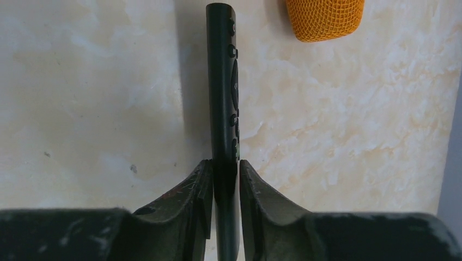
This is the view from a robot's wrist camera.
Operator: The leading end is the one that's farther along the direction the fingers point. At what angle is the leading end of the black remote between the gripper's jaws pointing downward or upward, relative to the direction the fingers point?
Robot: up by 51 degrees
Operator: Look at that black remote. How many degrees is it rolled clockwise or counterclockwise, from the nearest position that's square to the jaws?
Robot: CCW by 2 degrees
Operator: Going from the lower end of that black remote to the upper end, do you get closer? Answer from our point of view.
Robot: yep
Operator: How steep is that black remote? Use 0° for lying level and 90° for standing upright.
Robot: 3 degrees
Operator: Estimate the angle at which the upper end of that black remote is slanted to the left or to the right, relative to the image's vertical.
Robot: left by 1 degree
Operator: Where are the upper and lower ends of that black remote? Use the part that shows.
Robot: (221, 2) and (227, 260)
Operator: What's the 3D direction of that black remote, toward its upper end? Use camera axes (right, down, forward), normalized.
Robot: x=-0.02, y=-0.98, z=-0.17
